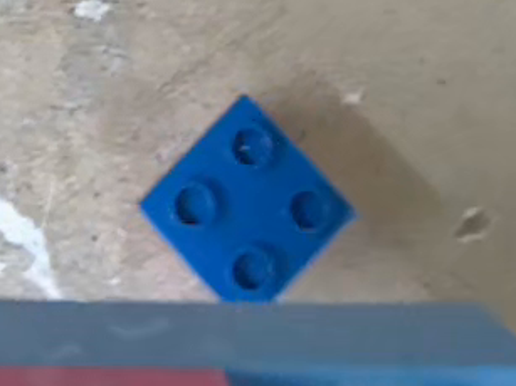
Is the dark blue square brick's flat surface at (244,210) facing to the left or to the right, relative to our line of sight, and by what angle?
right by 7°

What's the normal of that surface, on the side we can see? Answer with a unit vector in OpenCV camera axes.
[0.13, -0.06, -0.99]

